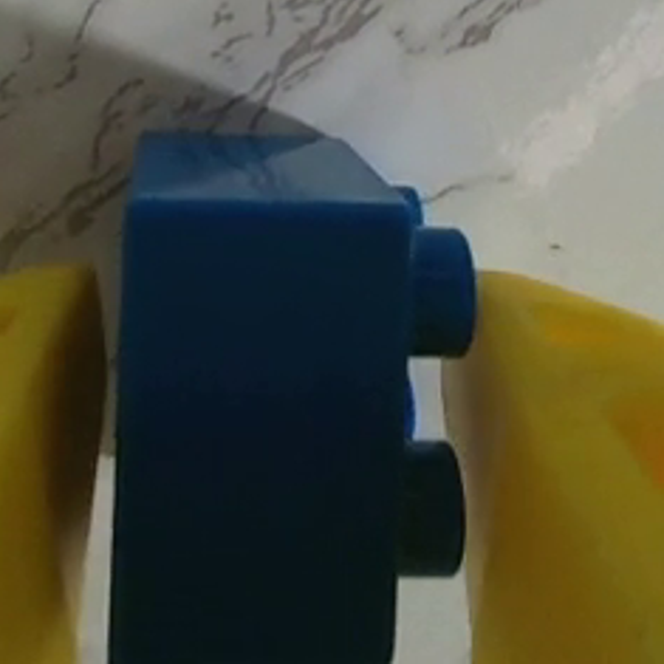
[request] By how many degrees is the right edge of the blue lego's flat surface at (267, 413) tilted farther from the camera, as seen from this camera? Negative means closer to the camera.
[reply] 5
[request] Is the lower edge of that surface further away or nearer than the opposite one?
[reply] further away
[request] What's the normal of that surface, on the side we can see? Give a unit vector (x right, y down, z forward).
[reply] [0.14, 0.33, -0.93]
